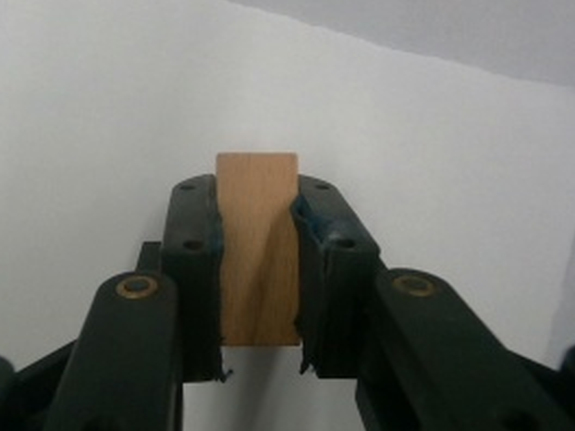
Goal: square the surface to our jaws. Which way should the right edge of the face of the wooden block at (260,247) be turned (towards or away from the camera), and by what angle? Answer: turn it 3° towards the camera
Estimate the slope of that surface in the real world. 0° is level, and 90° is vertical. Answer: 5°
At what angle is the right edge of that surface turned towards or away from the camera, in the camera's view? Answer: 7° away
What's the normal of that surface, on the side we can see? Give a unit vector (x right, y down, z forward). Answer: (0.17, -0.06, -0.98)
